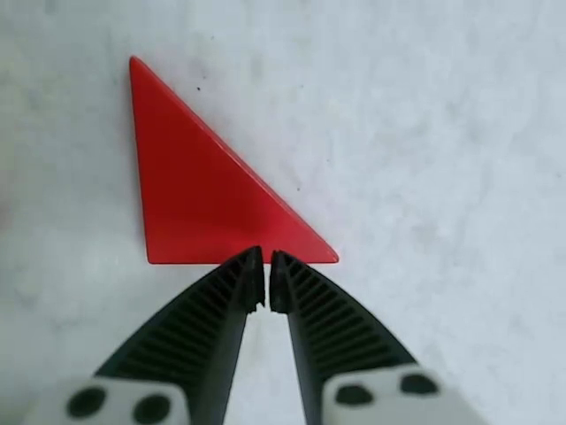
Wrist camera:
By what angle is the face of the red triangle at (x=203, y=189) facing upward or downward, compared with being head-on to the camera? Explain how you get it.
Normal (right, down, forward): (0.00, 0.28, -0.96)
Result: Down by 13 deg.
